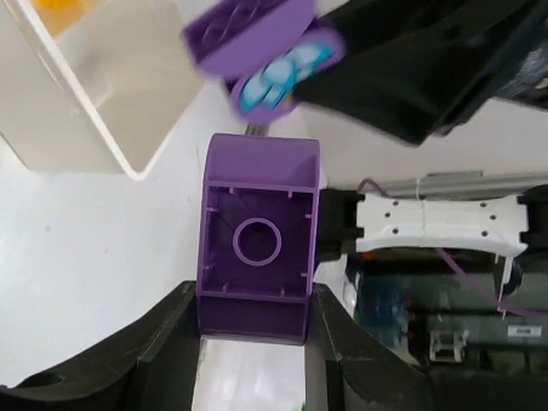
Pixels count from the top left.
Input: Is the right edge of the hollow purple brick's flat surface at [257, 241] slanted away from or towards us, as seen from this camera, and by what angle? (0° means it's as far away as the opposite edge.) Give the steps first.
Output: Normal (right, down, forward): x=-0.05, y=0.00, z=-1.00
Result: 5 deg towards us
